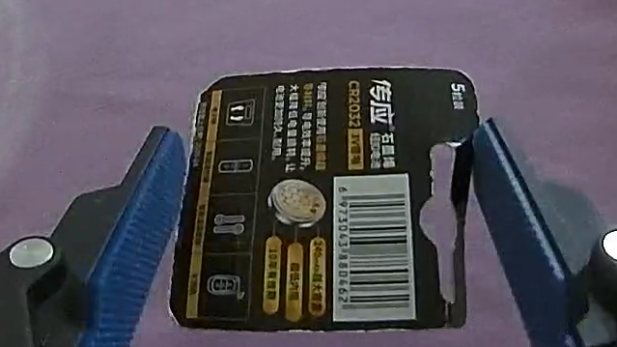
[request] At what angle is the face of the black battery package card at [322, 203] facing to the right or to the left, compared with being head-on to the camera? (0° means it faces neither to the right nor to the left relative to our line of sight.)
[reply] 10° left
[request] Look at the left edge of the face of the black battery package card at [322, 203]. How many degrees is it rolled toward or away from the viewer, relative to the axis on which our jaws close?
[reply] 10° away
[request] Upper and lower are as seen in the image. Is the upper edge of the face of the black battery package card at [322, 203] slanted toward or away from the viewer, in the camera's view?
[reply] away
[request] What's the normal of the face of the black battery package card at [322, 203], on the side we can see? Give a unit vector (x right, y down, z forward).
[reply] (-0.19, -0.35, -0.92)
